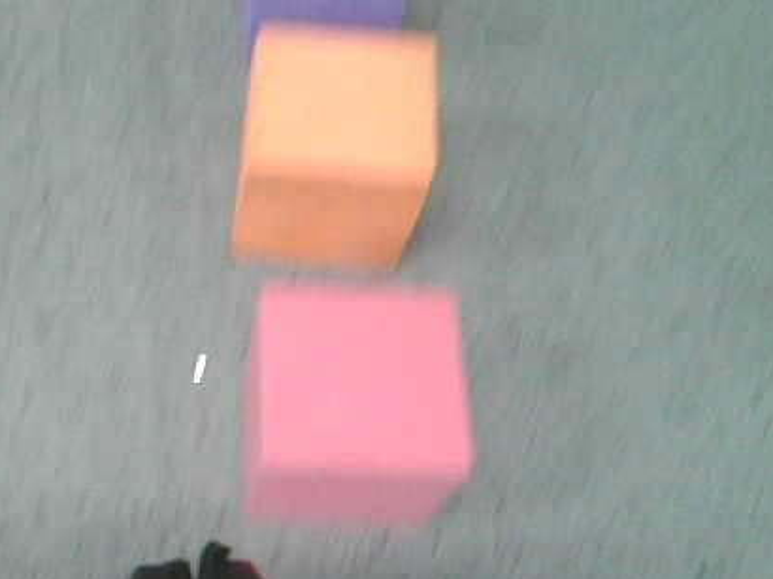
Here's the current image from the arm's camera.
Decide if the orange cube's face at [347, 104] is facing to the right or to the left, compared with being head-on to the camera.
Right.

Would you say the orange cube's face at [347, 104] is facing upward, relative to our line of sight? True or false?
True.

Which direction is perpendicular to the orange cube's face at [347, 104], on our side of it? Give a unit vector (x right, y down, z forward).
(0.18, -0.49, -0.86)

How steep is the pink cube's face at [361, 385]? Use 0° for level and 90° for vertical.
3°.

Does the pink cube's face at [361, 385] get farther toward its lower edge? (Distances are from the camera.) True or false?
False.

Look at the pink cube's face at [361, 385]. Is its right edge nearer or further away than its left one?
Further away.

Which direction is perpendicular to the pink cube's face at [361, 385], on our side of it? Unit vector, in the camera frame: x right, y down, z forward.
(0.15, -0.51, -0.85)

